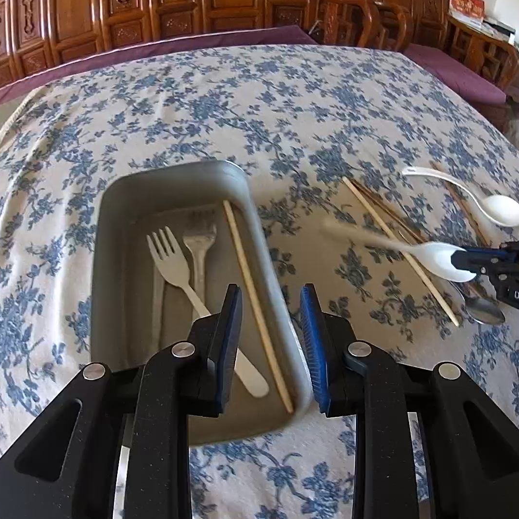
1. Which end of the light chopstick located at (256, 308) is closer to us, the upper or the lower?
Lower.
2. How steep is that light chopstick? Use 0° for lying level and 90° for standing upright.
1 deg.
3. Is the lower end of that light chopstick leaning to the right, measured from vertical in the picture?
Yes.
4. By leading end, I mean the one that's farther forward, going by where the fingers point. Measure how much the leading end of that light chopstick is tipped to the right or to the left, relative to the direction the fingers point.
20 deg left.
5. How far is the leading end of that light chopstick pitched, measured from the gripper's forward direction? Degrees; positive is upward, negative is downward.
36
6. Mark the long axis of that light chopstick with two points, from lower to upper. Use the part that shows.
(290, 414) and (226, 200)
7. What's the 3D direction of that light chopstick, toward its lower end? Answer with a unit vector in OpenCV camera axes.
x=0.27, y=0.83, z=-0.49
